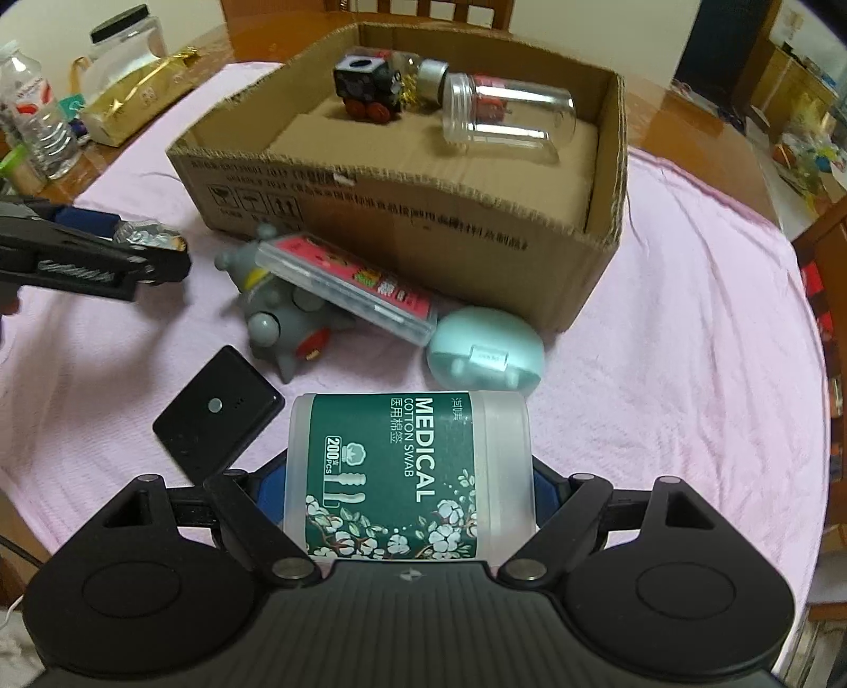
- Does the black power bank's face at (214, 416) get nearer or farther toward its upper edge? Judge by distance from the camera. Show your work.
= Normal (right, down, forward): [0.04, -0.44, -0.90]
Result: farther
